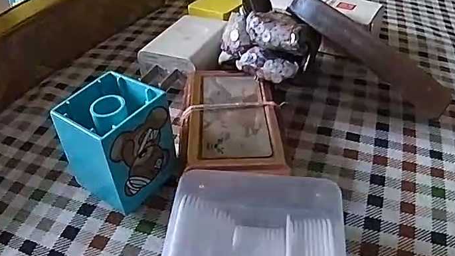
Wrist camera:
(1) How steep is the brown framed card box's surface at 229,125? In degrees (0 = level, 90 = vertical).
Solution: 2 degrees
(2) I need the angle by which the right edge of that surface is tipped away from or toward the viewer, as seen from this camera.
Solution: 0 degrees
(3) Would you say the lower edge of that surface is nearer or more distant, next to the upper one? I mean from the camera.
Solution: nearer
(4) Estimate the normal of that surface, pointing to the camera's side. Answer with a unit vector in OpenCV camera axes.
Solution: x=-0.01, y=-0.78, z=-0.62
